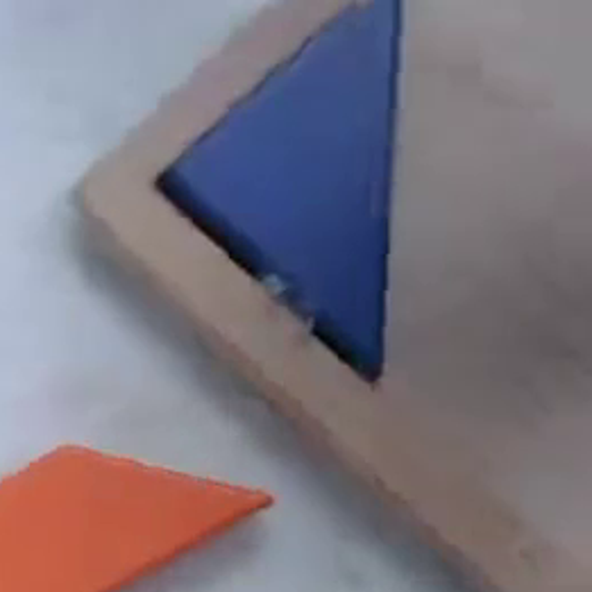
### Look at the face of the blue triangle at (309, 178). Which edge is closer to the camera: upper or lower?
lower

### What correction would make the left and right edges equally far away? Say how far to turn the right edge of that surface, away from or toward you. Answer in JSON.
{"turn": "toward", "degrees": 6}

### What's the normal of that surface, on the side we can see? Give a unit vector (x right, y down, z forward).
x=0.10, y=-0.30, z=-0.95

